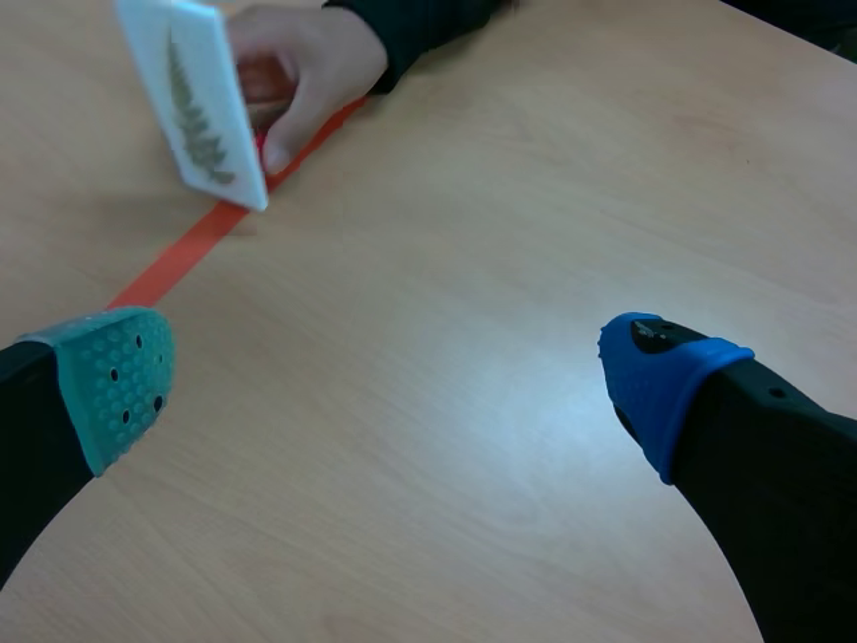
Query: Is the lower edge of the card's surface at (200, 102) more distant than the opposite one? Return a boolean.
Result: true
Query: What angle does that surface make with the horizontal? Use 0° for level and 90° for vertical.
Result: 79 degrees
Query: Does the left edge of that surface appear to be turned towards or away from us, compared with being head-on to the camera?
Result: away
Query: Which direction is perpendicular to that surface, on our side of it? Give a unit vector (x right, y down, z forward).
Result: (-0.33, 0.74, -0.58)
